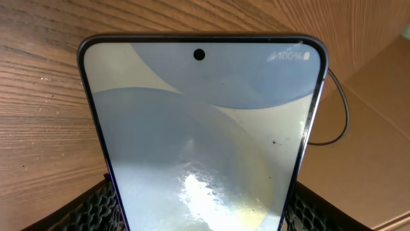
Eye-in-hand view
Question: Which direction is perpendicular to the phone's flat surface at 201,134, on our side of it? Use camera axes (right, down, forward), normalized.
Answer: x=-0.05, y=0.46, z=-0.89

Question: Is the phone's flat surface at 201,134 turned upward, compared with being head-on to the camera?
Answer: No

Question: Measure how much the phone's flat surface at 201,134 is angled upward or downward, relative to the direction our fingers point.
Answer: 1 deg downward

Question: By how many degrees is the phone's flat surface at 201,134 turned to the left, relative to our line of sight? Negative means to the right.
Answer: 4

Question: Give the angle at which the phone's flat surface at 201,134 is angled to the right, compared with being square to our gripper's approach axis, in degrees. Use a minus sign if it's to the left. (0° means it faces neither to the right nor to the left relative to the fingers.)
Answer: -3

